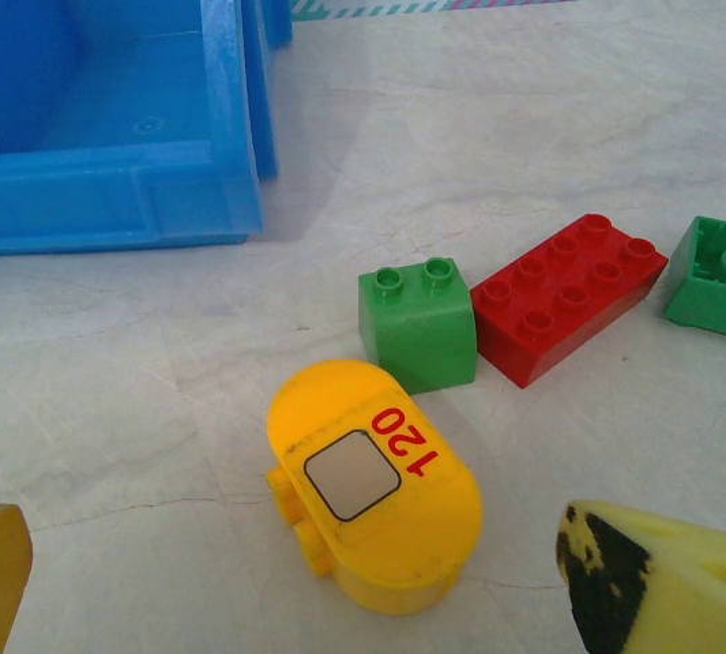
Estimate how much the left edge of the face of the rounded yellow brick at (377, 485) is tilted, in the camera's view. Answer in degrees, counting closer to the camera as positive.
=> 2
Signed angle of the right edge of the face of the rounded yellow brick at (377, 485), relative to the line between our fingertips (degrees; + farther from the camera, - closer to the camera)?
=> -6
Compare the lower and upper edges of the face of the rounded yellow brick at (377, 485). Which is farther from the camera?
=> Upper.
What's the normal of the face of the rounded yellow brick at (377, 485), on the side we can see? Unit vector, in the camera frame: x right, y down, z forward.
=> (0.00, -0.60, -0.80)
